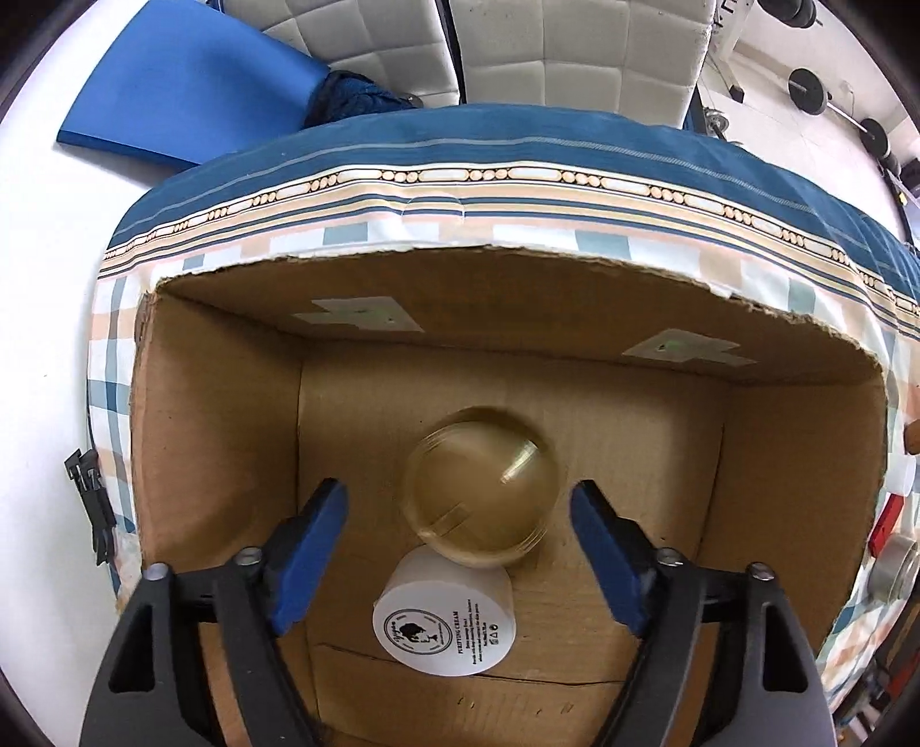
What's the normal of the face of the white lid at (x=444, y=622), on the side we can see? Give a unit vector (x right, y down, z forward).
x=-0.11, y=0.01, z=-0.99
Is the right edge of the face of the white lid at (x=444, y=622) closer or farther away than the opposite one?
Closer.
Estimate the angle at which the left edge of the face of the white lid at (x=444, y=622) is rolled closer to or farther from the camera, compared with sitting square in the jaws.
Farther from the camera by 7°.
